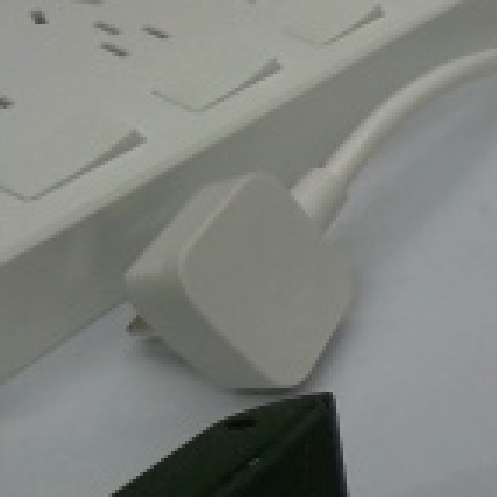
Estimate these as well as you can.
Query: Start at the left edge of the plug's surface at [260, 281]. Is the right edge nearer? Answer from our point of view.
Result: no
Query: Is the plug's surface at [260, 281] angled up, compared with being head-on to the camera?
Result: yes
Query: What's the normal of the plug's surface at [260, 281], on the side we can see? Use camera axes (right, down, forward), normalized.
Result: (0.63, -0.24, -0.74)
